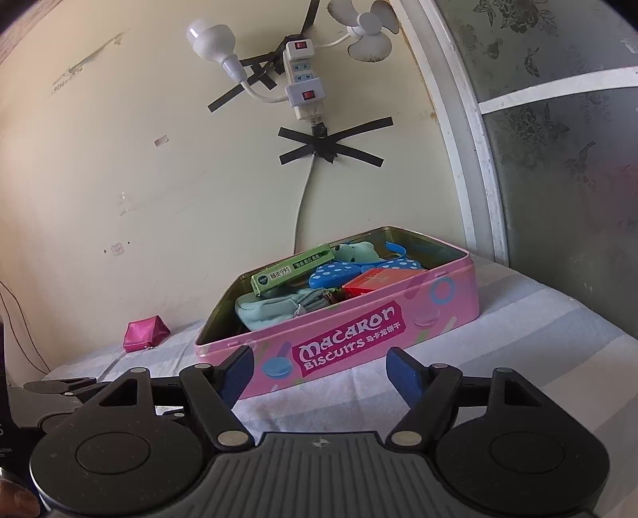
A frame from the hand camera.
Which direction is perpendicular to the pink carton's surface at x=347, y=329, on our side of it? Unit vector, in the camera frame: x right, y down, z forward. [0.09, 0.20, -0.98]
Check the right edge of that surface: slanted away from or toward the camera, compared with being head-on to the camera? Away.
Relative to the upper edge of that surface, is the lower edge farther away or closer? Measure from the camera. Farther away.
